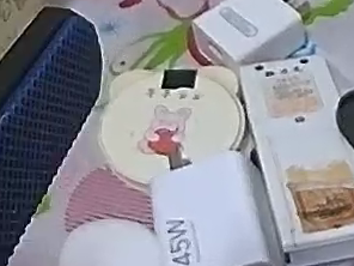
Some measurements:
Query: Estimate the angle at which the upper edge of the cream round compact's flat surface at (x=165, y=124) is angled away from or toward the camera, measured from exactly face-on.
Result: 40° away
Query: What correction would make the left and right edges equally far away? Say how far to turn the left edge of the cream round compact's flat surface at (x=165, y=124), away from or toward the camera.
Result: Turn it 16° toward the camera
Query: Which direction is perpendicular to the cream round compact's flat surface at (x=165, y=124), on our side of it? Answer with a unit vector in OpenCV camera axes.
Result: [-0.20, -0.61, -0.76]
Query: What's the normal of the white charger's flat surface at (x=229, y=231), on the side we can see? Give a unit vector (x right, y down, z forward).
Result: [-0.43, -0.52, -0.74]
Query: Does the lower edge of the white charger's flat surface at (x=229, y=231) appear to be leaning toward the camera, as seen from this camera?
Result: Yes
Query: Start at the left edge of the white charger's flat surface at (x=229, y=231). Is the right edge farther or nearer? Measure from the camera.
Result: Nearer
